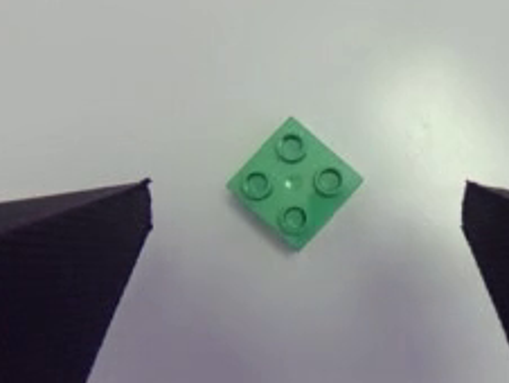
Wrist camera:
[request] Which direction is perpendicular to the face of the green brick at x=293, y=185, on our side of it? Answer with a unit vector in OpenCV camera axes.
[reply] [-0.07, -0.04, -1.00]
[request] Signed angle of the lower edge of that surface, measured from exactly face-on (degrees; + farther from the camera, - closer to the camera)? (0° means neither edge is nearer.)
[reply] -3
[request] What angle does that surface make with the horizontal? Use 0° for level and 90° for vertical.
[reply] 5 deg
